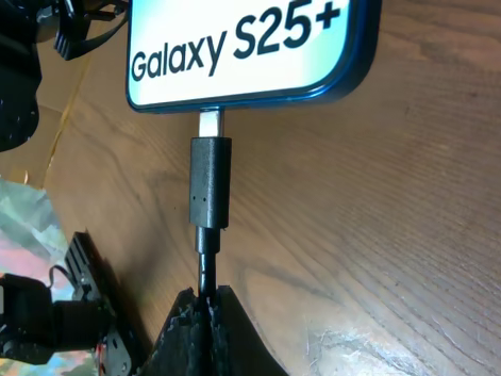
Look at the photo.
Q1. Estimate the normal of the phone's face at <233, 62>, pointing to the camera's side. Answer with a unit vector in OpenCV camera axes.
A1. [-0.64, 0.01, -0.77]

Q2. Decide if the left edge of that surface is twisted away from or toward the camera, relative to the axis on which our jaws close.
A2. Away

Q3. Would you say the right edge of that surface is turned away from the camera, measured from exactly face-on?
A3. No

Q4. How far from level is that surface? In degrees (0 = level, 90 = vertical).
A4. 13 degrees

